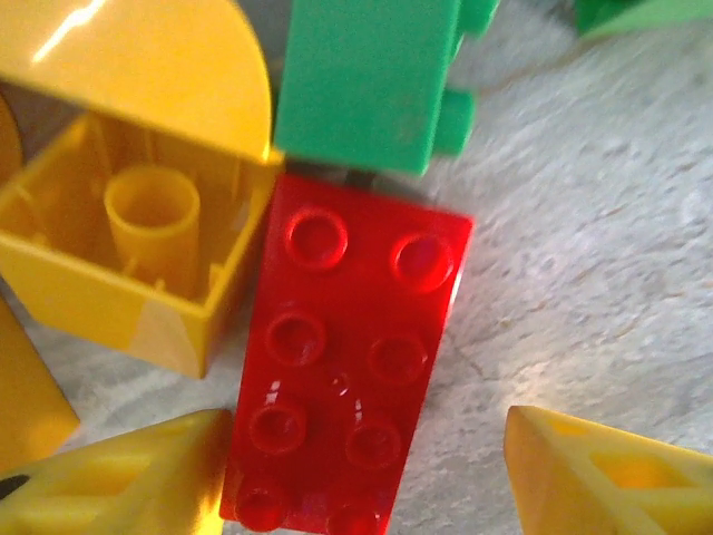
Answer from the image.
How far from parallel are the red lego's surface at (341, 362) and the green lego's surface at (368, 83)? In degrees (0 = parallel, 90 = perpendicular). 1°
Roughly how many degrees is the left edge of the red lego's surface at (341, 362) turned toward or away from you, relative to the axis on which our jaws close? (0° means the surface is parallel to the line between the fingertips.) 2° toward me
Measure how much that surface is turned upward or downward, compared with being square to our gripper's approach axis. 11° upward
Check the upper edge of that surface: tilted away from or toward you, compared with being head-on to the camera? toward me
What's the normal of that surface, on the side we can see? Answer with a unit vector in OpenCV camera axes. [0.01, 0.25, -0.97]
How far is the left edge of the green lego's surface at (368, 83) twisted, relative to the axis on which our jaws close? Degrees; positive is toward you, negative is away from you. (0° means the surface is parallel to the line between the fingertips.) 2
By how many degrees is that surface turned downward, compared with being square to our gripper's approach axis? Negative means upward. -12
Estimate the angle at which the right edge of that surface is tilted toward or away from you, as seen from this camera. 2° away from me
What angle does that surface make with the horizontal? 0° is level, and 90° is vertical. 1°
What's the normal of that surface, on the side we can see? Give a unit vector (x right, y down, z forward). [0.02, 0.24, -0.97]
